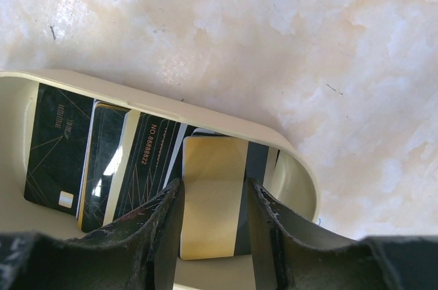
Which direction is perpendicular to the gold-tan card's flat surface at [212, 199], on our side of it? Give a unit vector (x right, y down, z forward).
(0.10, 0.35, -0.93)
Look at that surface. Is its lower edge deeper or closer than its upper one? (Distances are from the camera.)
deeper
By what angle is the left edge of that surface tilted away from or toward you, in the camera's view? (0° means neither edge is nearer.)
5° toward
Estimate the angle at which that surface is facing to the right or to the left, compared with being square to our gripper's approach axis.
7° right
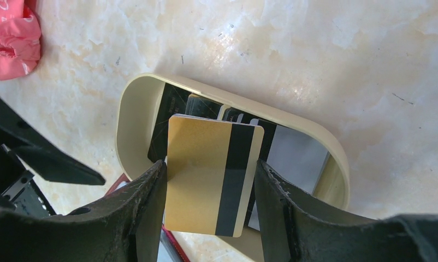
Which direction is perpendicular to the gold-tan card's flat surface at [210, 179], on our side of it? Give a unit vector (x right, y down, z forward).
(0.00, 0.37, -0.93)
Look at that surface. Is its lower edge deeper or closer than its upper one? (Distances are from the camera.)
deeper
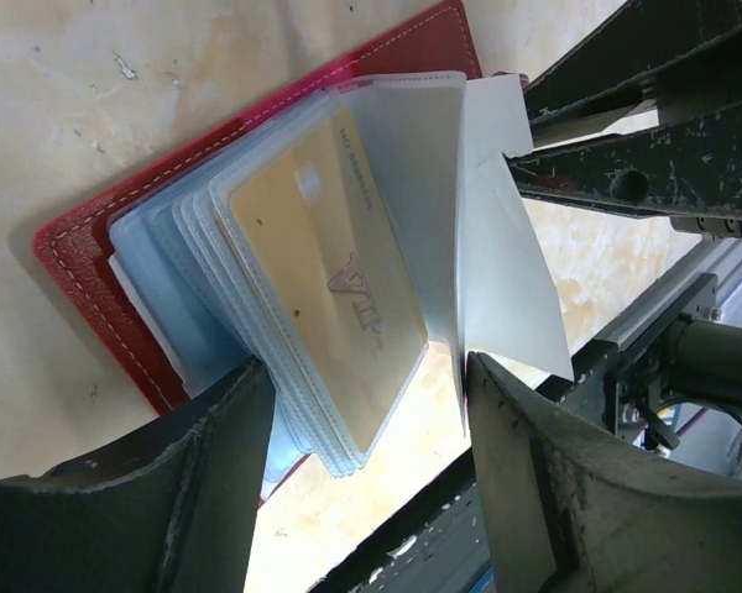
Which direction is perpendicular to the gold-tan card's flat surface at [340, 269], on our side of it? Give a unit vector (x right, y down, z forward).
(0.78, 0.03, -0.62)
